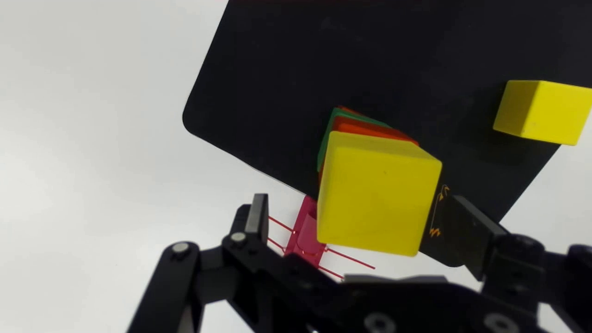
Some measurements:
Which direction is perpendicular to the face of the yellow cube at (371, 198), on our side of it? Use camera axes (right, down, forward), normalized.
(-0.09, 0.27, -0.96)
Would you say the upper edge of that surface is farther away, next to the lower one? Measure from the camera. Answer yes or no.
no
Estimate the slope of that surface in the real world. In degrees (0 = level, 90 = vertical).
1°
